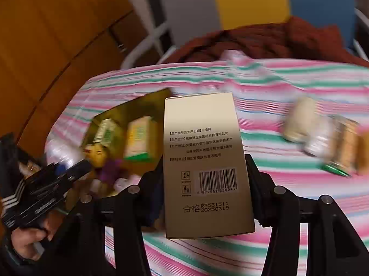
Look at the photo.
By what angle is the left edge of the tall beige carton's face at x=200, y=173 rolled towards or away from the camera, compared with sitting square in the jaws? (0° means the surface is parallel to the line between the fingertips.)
away from the camera by 5 deg
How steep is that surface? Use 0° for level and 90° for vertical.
16 deg
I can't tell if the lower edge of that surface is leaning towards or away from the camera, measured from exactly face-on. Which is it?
towards the camera
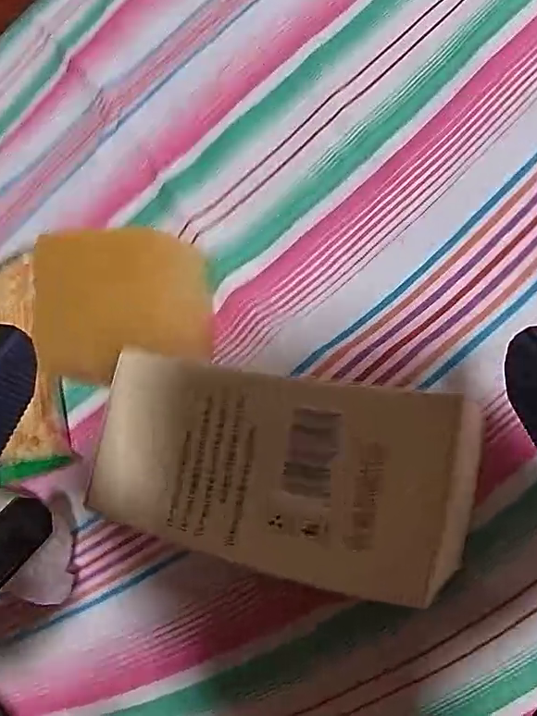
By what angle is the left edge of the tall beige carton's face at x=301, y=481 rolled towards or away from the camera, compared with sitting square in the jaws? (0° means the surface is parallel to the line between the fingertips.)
away from the camera by 26 deg
